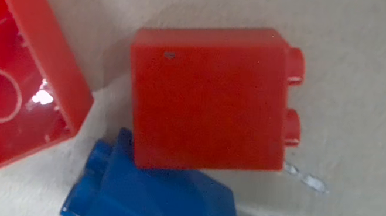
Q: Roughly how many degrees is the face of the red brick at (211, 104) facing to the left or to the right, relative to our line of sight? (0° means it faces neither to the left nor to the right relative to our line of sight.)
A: to the right by 6°
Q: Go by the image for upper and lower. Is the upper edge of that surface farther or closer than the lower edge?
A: closer
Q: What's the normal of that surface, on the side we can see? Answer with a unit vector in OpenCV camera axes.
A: (0.05, 0.39, -0.92)
